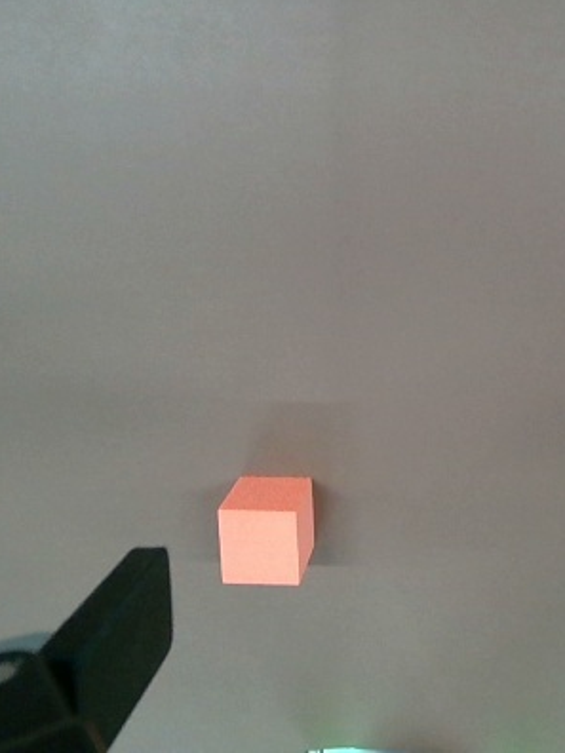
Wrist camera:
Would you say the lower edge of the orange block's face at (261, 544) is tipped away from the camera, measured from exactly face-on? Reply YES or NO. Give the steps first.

Normal (right, down, forward): [-0.25, 0.28, -0.93]
Result: YES

